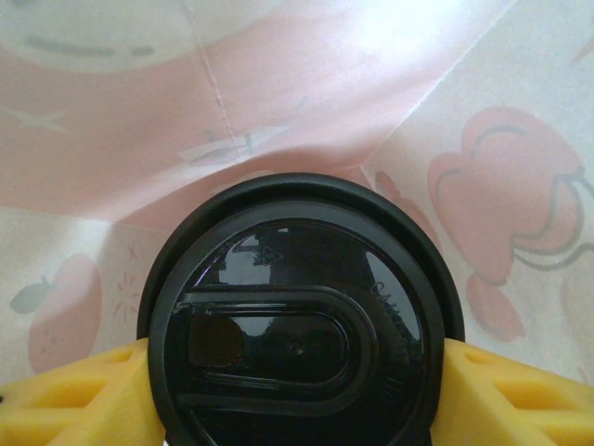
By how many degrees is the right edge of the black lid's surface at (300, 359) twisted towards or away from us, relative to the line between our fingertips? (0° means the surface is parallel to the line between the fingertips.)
away from us by 2°

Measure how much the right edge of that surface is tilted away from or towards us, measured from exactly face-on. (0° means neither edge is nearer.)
away from us by 2°

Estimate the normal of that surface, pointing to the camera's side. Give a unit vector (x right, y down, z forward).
x=0.02, y=-0.11, z=-0.99

